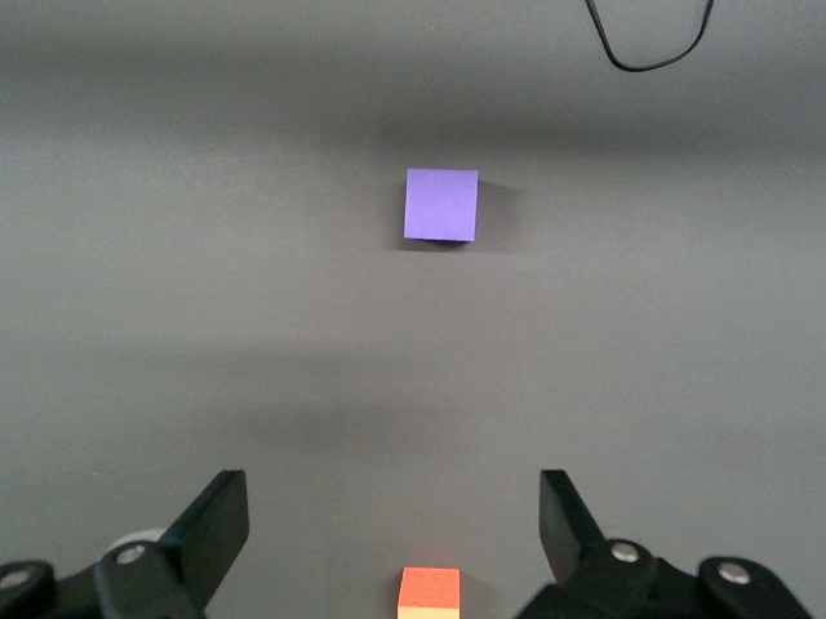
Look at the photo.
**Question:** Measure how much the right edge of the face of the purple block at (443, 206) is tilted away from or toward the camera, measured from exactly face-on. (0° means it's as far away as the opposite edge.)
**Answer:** 1° toward the camera.

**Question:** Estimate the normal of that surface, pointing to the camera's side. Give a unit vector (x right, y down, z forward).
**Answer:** [-0.08, 0.14, -0.99]

